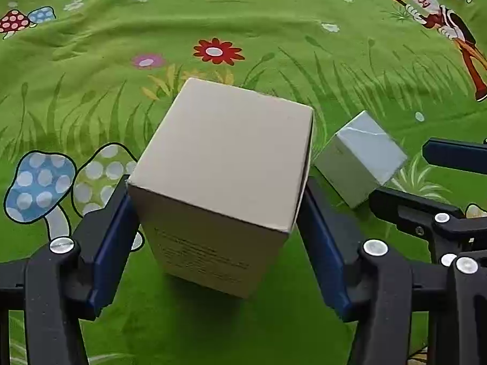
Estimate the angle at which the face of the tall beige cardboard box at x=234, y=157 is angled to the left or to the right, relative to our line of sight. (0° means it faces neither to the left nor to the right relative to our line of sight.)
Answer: 6 degrees right.
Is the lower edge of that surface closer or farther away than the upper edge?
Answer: Closer.
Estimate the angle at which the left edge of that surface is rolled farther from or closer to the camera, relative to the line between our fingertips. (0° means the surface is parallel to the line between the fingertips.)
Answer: 1 degree closer.
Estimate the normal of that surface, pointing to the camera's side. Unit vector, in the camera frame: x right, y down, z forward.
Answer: x=0.10, y=-0.46, z=-0.88
